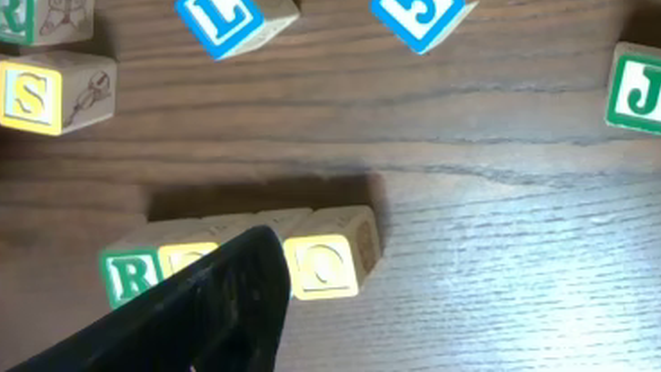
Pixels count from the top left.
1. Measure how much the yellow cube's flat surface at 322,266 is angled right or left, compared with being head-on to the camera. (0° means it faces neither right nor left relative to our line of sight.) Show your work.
Normal (right, down, forward): [-0.42, 0.37, -0.83]
Result: left by 28°
